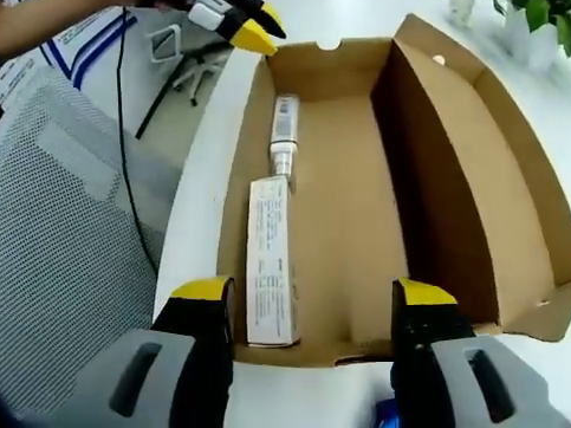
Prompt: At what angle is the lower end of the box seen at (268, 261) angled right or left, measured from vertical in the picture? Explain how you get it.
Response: Ends: lower (273, 345); upper (267, 176)
Result: Right by 2°

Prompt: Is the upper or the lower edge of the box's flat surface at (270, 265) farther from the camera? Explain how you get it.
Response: Normal (right, down, forward): (-0.17, -0.42, -0.89)
Result: The upper edge

